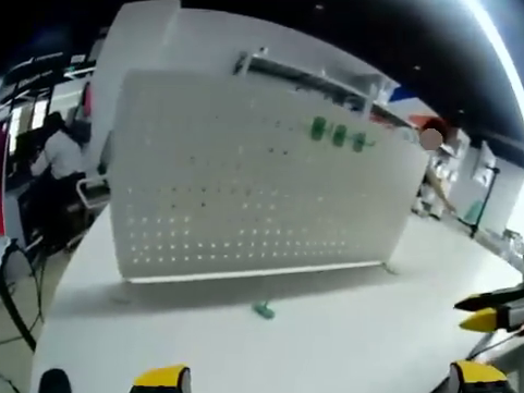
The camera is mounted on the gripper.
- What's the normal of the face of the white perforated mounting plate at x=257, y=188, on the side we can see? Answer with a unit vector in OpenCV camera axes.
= [0.30, 0.32, -0.90]
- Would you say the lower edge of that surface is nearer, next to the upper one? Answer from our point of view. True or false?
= False.
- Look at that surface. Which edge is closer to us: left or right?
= The left edge.
